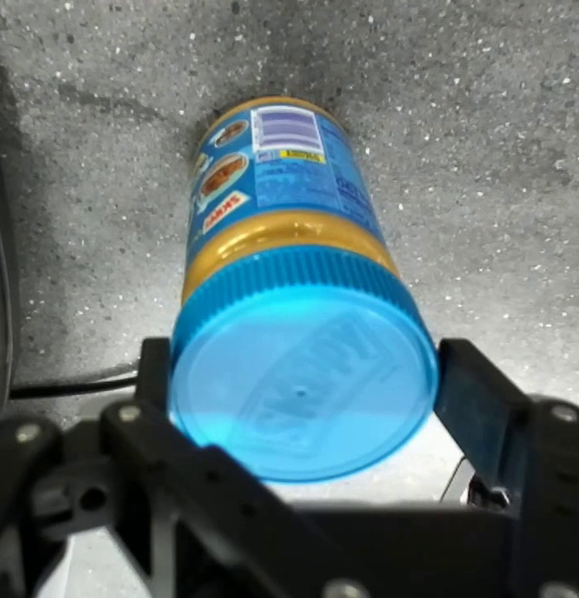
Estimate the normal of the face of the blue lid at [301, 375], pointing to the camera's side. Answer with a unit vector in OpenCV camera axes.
(0.10, 0.43, -0.90)

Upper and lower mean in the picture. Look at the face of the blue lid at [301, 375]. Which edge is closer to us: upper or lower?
upper

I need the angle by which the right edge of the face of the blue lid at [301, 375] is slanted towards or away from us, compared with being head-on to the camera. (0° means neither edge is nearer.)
7° away

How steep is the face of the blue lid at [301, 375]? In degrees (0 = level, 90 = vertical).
15°

